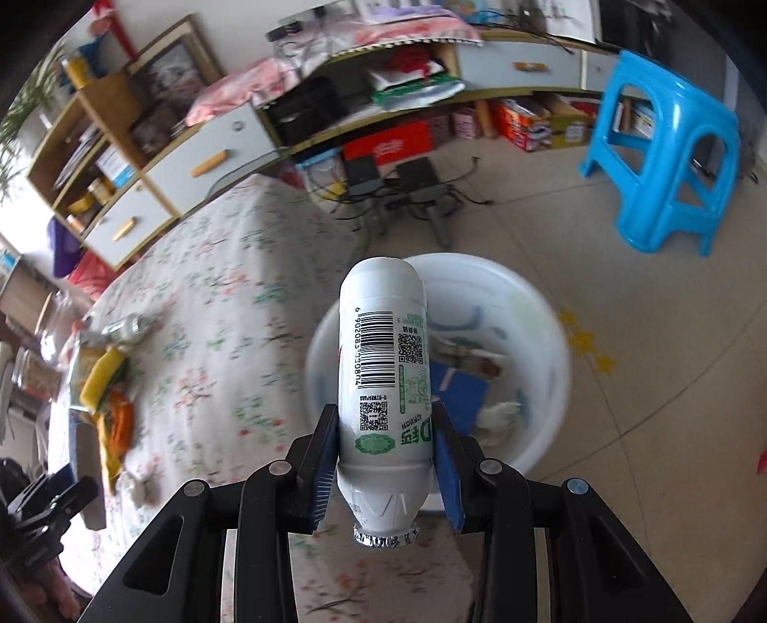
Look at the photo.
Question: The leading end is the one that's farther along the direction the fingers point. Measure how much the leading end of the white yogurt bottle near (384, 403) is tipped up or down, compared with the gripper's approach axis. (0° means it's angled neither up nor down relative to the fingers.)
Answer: up by 60°

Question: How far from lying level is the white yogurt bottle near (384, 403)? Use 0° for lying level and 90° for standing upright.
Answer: 12°

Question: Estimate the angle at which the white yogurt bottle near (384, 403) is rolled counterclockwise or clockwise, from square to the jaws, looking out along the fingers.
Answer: counterclockwise by 3°

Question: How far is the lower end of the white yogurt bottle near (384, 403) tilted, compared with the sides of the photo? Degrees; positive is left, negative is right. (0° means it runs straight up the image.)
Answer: -2

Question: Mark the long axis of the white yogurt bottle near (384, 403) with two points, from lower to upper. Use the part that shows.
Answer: (390, 547) and (378, 257)

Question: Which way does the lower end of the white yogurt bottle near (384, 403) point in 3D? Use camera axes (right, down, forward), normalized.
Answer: x=0.04, y=0.94, z=-0.34

